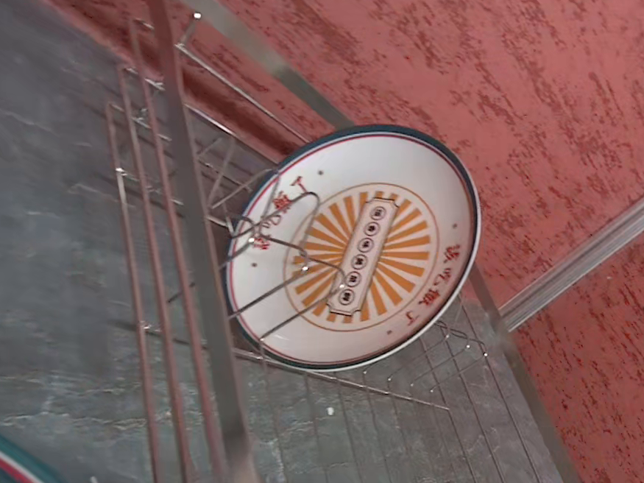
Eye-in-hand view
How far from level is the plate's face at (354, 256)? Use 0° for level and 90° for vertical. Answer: 68°
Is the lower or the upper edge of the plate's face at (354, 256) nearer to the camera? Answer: lower
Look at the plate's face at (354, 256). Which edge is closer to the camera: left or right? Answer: right
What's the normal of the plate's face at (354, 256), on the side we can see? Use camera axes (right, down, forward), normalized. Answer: [-0.43, -0.57, -0.70]
